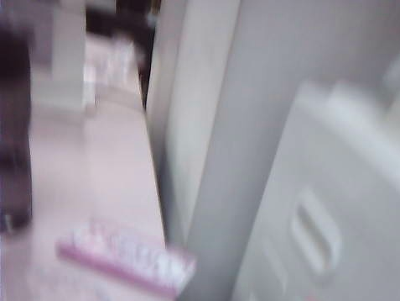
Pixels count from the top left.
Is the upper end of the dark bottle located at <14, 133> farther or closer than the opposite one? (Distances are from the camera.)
closer
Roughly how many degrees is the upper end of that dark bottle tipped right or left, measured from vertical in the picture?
0°
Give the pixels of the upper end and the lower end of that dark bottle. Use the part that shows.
<14, 29> and <16, 231>
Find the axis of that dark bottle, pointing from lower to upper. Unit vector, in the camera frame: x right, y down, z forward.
[0.22, -0.88, -0.41]
